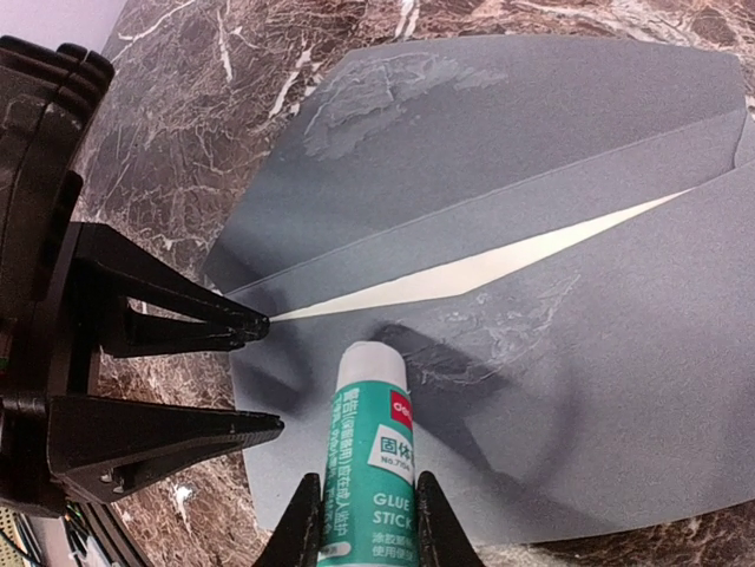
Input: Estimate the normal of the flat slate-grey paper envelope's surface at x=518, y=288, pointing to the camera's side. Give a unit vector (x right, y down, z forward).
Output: [-0.49, -0.10, -0.87]
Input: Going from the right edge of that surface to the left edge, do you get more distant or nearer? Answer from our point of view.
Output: more distant
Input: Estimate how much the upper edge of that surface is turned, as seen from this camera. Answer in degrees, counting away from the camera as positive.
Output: 5
